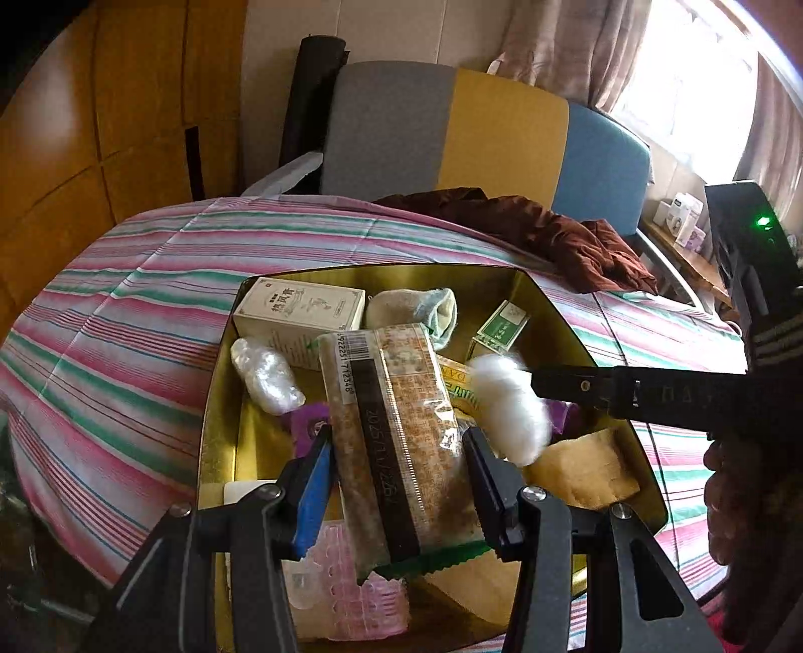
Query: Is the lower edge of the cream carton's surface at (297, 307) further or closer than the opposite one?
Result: Closer.
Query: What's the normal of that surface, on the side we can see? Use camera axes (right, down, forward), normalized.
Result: (0.12, -0.71, -0.69)
